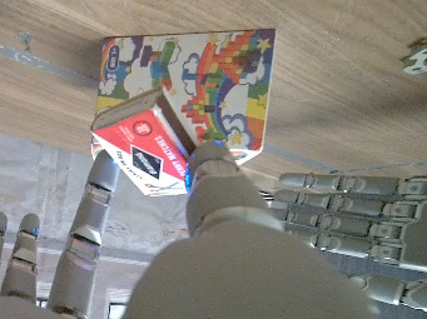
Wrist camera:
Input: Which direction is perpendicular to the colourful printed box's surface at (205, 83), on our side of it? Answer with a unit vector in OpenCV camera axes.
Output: x=0.28, y=-0.23, z=-0.93
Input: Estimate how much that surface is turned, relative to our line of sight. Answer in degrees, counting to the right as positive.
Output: 15
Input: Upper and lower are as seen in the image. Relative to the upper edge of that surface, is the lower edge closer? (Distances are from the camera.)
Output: yep
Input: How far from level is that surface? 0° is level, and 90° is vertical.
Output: 89°
